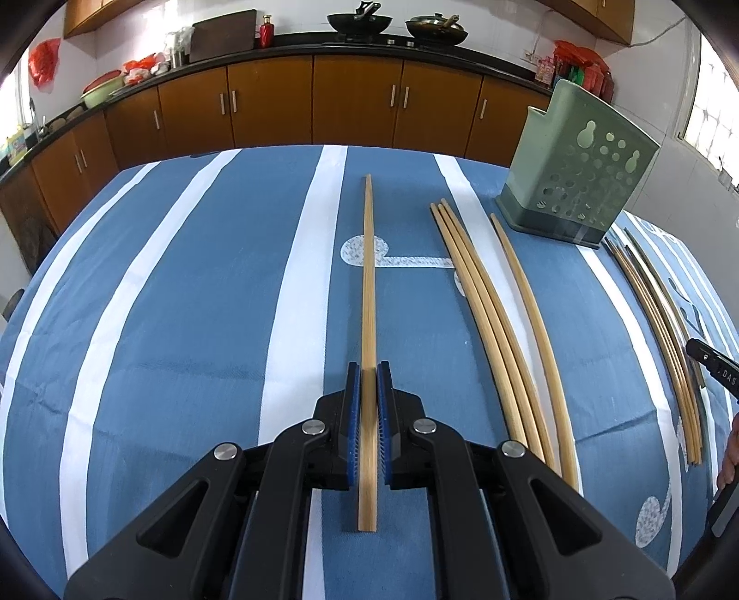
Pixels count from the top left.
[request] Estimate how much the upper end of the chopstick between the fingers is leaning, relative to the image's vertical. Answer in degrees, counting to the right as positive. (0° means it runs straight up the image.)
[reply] 0
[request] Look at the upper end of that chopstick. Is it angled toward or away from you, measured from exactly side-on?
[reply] away from me
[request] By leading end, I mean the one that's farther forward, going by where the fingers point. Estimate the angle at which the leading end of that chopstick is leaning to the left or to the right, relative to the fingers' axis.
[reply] 0 degrees
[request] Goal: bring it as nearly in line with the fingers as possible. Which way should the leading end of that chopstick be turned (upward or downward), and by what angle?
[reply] turn it 35 degrees downward
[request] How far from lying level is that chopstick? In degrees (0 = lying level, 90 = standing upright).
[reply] 0 degrees
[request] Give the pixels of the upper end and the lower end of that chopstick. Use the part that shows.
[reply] (368, 174) and (368, 531)
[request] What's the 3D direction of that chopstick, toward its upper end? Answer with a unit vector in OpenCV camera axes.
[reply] [0.00, -0.77, 0.63]
